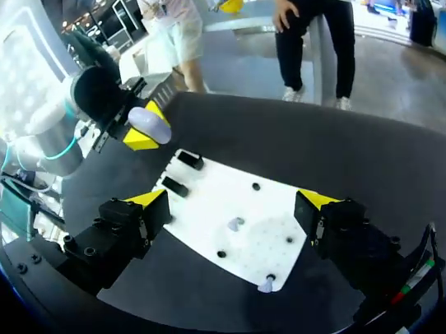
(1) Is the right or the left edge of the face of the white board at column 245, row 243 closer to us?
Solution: right
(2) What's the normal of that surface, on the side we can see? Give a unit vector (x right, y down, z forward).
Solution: x=-0.38, y=-0.45, z=-0.81
